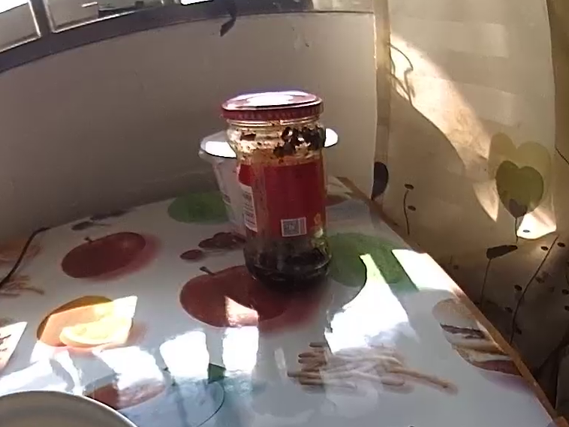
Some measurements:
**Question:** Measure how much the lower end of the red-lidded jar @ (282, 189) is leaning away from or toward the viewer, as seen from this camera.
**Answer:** Away by 19°.

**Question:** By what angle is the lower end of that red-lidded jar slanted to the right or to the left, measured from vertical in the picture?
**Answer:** Right by 4°.

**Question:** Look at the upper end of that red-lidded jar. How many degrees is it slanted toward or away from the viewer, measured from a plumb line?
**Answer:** Away by 2°.

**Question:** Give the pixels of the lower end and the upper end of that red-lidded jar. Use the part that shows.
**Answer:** (287, 289) and (272, 91)

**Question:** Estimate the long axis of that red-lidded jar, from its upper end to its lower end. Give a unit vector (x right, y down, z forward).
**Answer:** [0.04, 0.93, 0.37]

